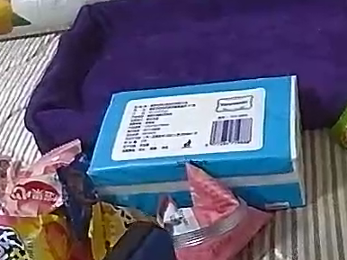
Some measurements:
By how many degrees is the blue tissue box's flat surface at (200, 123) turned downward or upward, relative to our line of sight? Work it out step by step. Normal (right, down, forward): x=-0.27, y=-0.70, z=-0.66
Result: Up by 46 degrees
